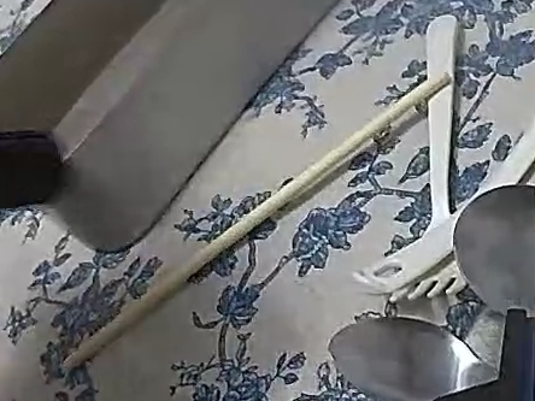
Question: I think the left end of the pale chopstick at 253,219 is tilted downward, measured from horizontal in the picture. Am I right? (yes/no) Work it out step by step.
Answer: Ends: left 65,368; right 450,76
Result: Yes.

